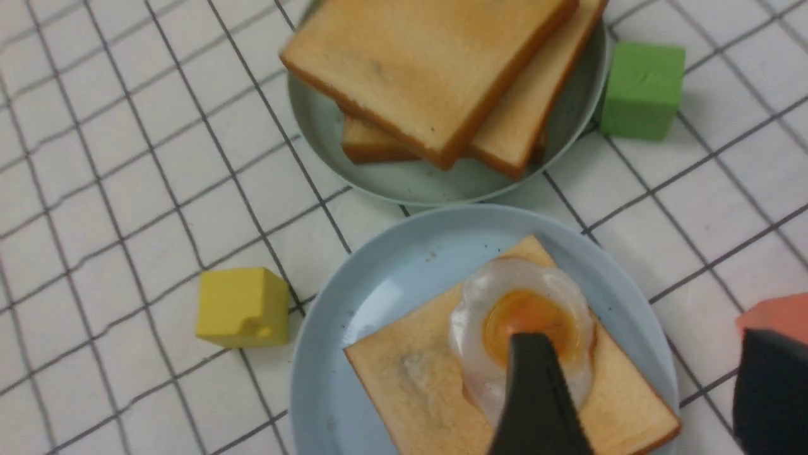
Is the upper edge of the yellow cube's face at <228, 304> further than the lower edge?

Yes.

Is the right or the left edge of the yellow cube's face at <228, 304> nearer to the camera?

Right.

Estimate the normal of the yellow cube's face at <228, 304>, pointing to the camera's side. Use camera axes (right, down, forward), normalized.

x=-0.17, y=-0.32, z=-0.93

